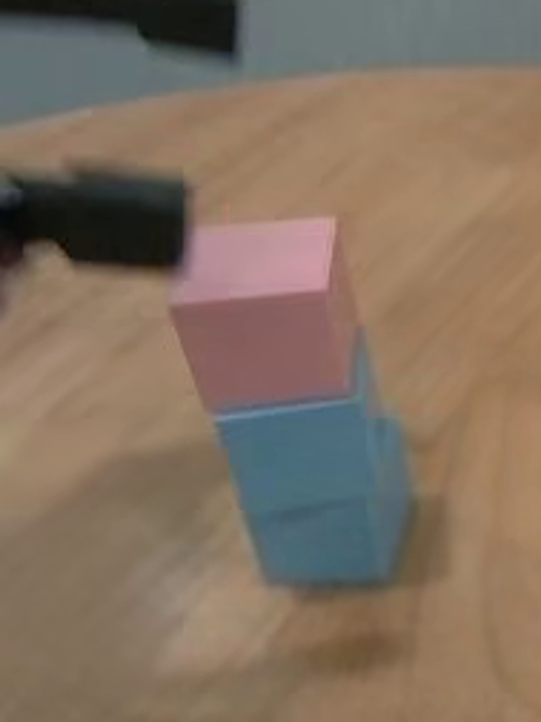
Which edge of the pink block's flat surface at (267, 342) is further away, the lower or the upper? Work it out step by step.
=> Normal (right, down, forward): x=-0.14, y=0.60, z=-0.78
Result: the lower edge
